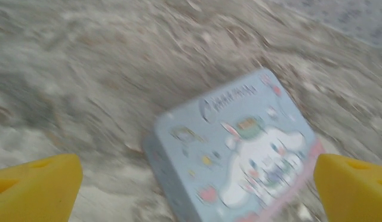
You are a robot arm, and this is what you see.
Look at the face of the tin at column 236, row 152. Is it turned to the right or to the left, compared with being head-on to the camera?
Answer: To the right
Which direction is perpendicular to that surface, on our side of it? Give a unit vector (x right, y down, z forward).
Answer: x=0.37, y=-0.33, z=-0.87
